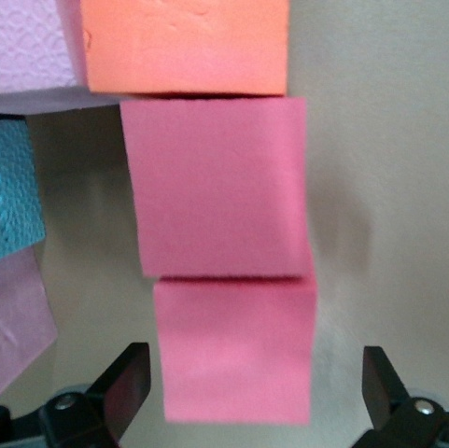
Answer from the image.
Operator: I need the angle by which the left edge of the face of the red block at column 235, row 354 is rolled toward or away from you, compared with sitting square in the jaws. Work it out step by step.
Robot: Normal (right, down, forward): [-0.14, 0.26, -0.95]
Line between the fingertips: [0.99, -0.02, -0.15]
Result: 0 deg
